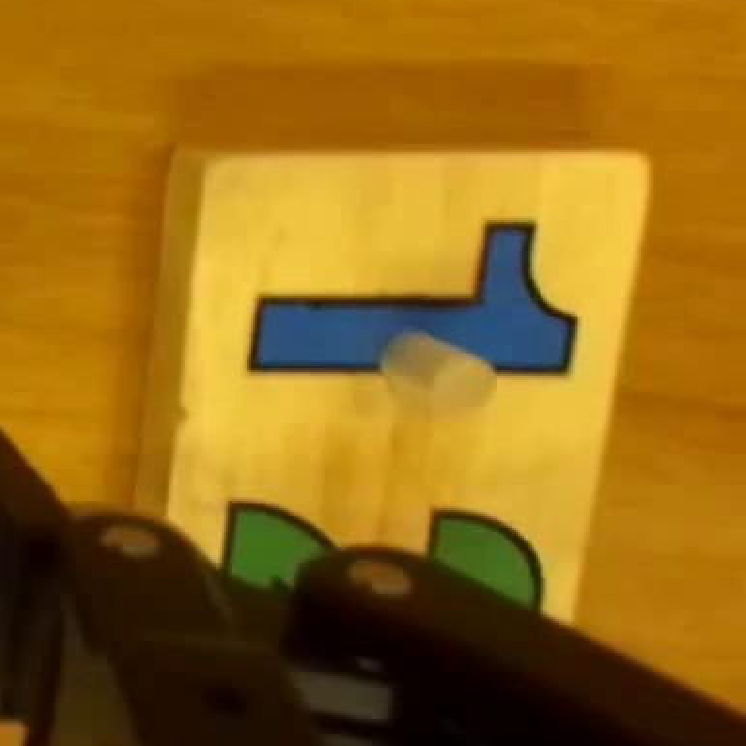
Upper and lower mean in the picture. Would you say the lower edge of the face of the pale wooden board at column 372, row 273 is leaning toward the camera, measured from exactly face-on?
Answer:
No.
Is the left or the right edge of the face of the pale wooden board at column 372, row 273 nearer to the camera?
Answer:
Left.
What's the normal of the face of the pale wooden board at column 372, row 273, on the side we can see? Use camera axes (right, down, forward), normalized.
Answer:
(0.35, 0.24, -0.91)
